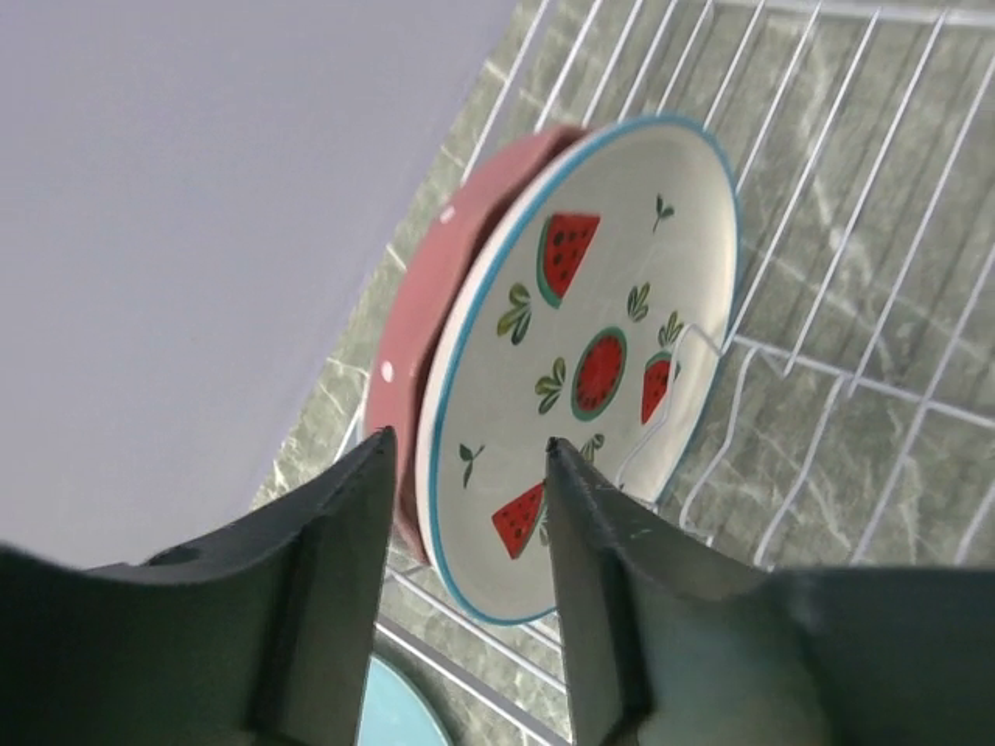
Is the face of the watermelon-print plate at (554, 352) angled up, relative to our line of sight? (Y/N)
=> N
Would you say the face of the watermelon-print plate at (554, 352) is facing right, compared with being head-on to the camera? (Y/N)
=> Y
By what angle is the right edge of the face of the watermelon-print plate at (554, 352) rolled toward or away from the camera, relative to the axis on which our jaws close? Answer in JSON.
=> {"direction": "away", "degrees": 48}
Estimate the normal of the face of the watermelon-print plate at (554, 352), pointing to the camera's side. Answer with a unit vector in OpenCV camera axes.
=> (0.74, 0.33, -0.59)
